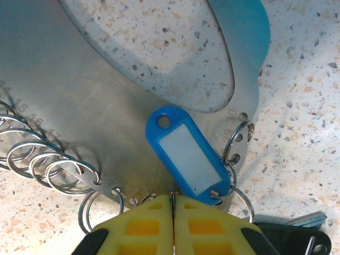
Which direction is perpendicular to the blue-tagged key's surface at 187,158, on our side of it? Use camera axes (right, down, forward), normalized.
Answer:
x=0.03, y=0.10, z=-0.99
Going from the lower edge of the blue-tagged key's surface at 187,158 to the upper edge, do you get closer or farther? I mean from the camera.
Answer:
Closer.
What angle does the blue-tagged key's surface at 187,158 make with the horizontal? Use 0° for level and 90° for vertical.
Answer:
2 degrees.
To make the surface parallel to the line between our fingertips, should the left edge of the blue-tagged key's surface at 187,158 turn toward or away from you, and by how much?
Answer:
Turn it away from me by 3 degrees.
